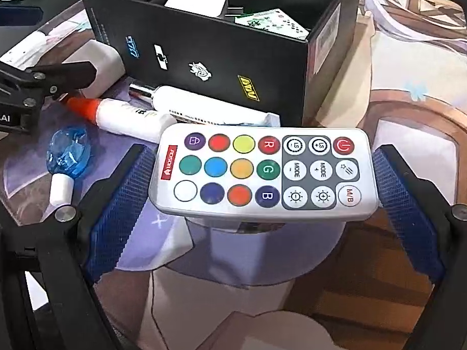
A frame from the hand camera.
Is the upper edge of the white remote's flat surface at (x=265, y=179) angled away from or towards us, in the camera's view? Away
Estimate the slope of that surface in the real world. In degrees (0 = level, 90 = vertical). 5°
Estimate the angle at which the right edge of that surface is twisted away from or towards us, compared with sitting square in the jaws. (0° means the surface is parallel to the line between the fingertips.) 0°
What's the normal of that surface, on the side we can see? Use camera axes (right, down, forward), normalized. x=-0.08, y=-0.44, z=-0.89
